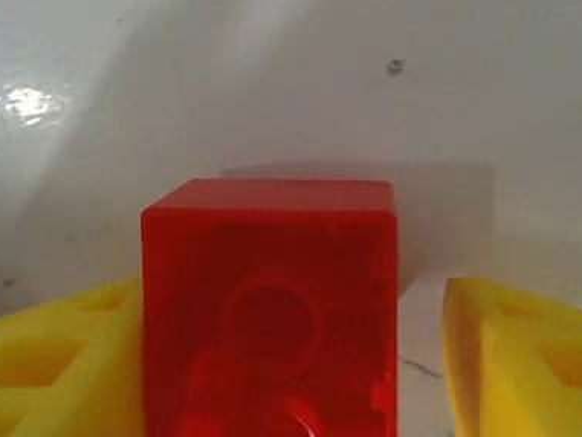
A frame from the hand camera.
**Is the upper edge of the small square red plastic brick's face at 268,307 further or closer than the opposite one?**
Closer

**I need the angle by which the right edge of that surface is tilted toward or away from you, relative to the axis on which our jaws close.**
Toward by 3 degrees

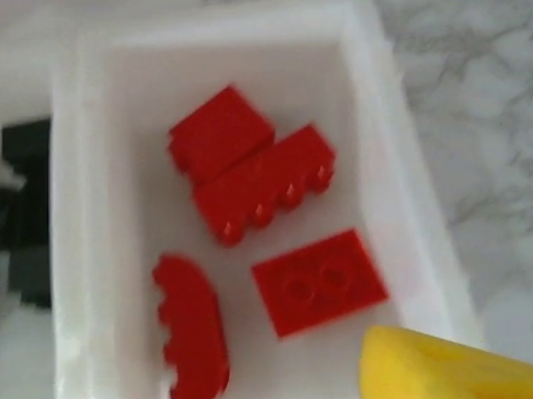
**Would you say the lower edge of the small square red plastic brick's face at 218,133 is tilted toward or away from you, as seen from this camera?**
Toward

